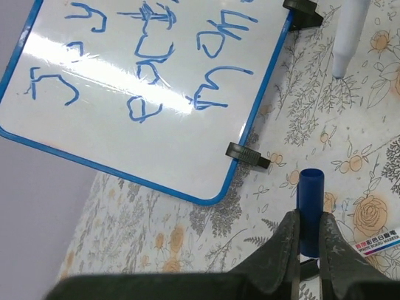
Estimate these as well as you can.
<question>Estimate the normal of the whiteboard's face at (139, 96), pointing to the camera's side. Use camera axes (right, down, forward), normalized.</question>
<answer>x=-0.21, y=-0.05, z=-0.98</answer>
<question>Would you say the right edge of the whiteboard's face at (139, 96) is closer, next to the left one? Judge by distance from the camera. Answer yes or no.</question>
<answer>Yes.</answer>
